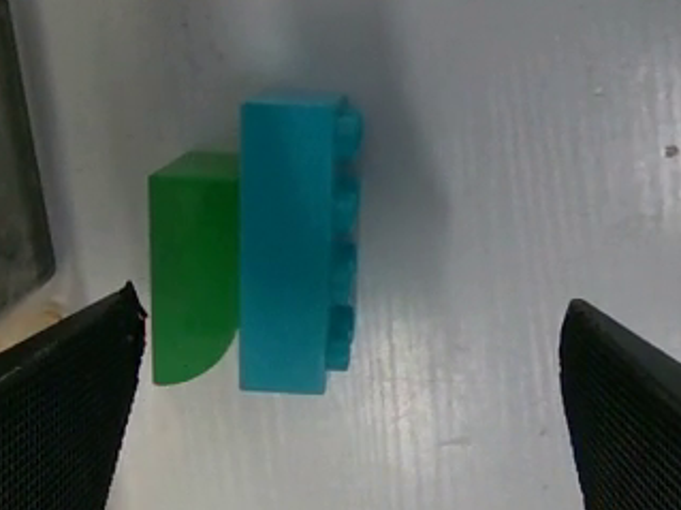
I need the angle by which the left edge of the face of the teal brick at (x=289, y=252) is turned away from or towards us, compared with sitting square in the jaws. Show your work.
Normal (right, down, forward): x=-0.06, y=0.29, z=-0.95
Line between the fingertips: x=1.00, y=0.01, z=-0.05
Result: 0 degrees
